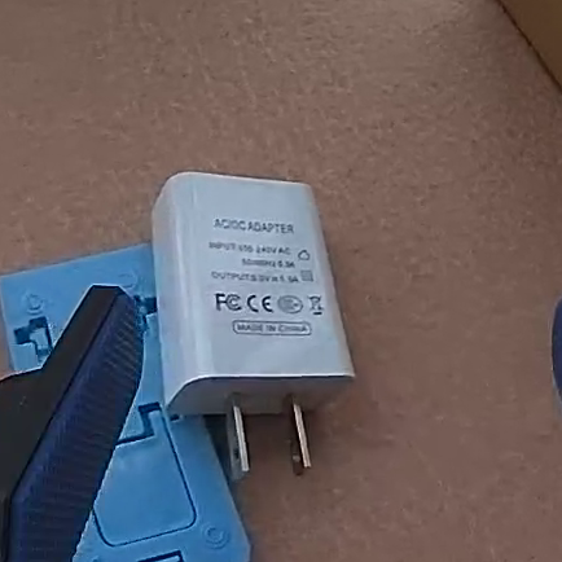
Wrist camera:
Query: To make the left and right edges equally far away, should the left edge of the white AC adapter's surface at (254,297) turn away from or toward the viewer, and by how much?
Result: turn it away from the viewer by 21°
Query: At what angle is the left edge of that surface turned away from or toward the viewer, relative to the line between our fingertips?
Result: toward by 24°
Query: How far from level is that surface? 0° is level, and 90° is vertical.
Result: 17°
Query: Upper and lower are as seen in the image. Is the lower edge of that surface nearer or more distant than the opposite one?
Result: nearer
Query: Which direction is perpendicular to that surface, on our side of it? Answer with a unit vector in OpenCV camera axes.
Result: x=0.35, y=-0.45, z=-0.82
